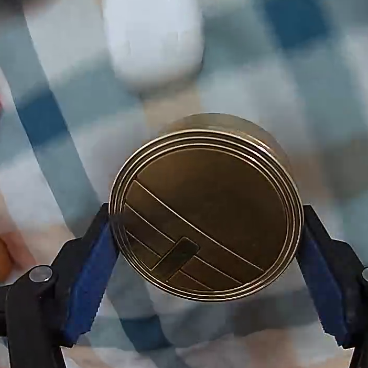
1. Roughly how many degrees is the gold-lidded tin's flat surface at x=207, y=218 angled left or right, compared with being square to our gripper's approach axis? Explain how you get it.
Normal (right, down, forward): x=-0.17, y=0.34, z=-0.92
Fingers: x=0.06, y=-0.42, z=0.90
Result: 6° left
